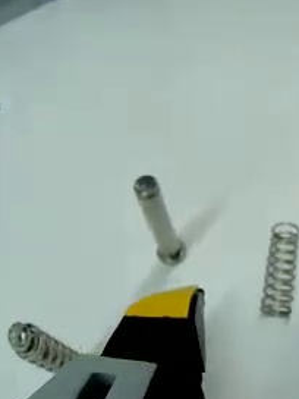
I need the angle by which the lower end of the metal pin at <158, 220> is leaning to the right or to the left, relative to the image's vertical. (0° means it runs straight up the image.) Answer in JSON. {"direction": "right", "degrees": 22}
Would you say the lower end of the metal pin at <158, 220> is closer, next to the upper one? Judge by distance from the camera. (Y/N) N
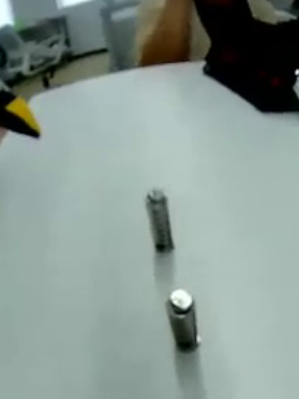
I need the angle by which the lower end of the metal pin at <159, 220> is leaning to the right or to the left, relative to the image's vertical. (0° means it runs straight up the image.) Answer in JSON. {"direction": "right", "degrees": 9}
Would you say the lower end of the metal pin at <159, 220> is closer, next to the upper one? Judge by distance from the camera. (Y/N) N
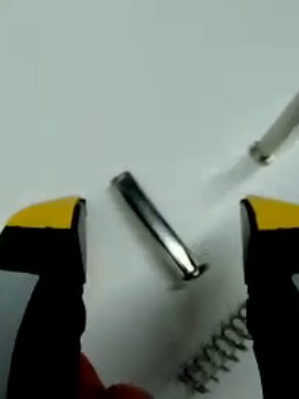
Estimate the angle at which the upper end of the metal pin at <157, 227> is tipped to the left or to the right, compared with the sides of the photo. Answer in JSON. {"direction": "left", "degrees": 38}
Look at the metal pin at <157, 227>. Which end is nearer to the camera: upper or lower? the lower end
